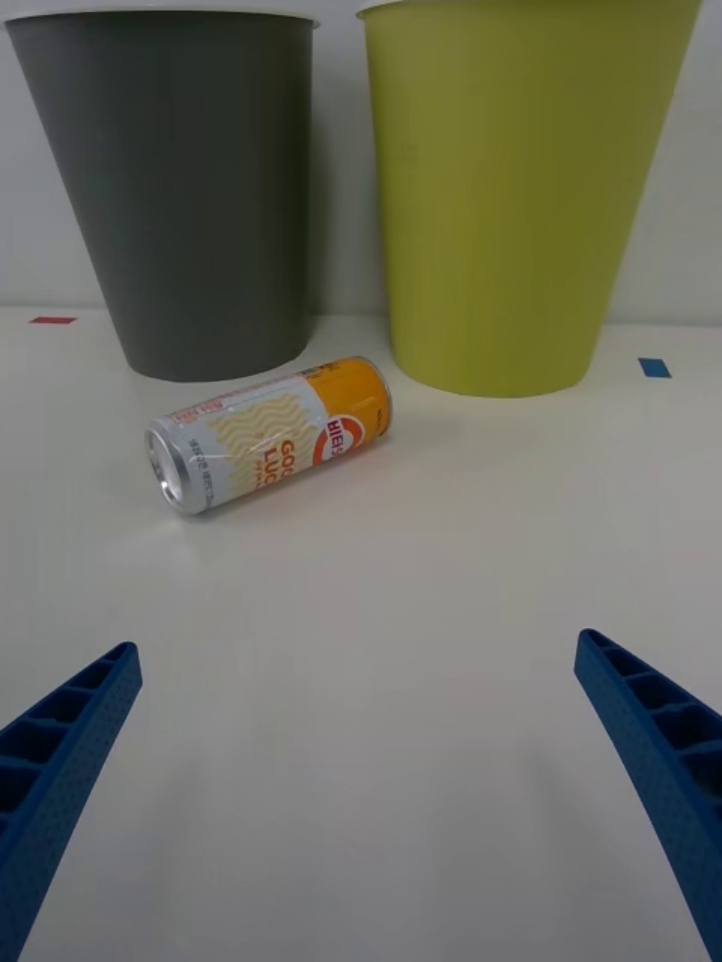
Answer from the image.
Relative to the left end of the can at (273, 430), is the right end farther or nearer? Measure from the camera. Farther
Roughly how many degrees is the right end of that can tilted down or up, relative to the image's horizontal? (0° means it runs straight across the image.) Up by 21 degrees
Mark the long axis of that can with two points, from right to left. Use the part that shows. (387, 387) and (155, 475)
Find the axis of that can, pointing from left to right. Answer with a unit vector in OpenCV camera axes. [0.78, -0.37, 0.50]
